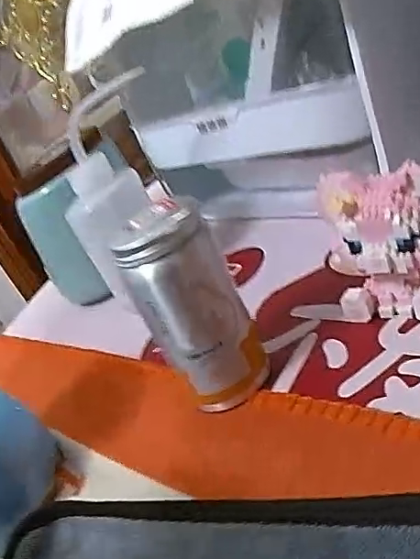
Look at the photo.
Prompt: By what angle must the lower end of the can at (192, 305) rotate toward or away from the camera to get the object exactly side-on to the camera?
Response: turn it toward the camera by 23 deg

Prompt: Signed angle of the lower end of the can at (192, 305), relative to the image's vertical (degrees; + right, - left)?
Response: 27

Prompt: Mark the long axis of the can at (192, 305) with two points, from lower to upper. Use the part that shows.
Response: (245, 400) and (145, 208)

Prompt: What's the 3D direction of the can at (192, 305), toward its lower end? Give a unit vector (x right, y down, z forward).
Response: (0.43, 0.83, 0.36)

